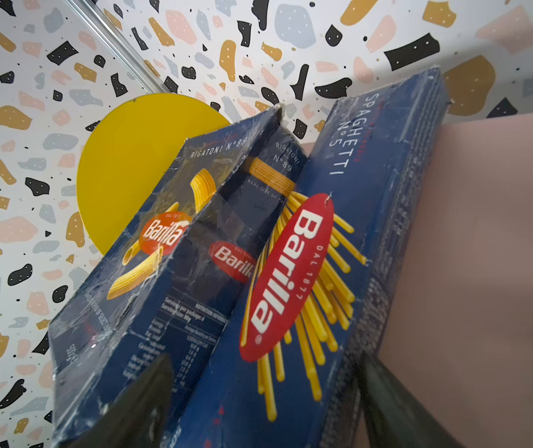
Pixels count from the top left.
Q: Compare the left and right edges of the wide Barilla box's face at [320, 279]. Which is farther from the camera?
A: Left
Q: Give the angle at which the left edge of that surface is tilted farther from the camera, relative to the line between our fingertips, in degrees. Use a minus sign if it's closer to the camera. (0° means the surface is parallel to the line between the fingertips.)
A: 35
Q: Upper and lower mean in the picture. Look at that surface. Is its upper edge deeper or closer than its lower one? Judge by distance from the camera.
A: Deeper
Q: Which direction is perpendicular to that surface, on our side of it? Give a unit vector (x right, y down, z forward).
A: x=-0.57, y=-0.58, z=-0.59
